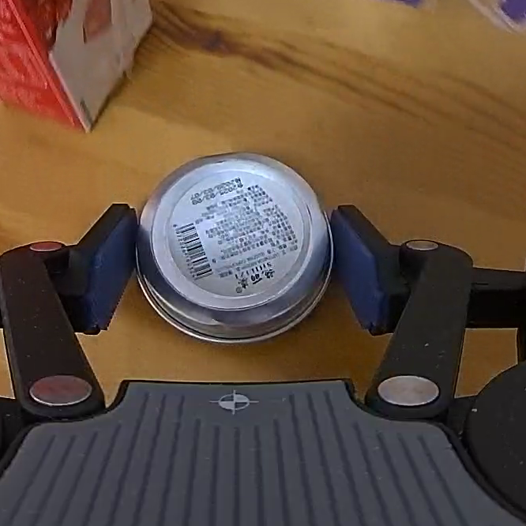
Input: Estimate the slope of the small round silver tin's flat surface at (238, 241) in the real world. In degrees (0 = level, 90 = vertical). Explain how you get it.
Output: Normal (right, down, forward): (0.03, -0.27, -0.96)
Up: (-0.01, -0.29, -0.96)
Result: 3 degrees.
